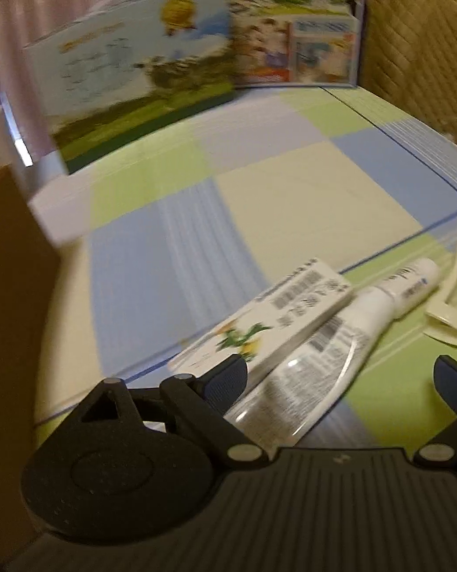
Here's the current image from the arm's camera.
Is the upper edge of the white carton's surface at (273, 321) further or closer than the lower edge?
further
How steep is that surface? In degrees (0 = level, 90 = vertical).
1 degree
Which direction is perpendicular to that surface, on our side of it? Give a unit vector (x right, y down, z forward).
(-0.20, -0.57, -0.80)
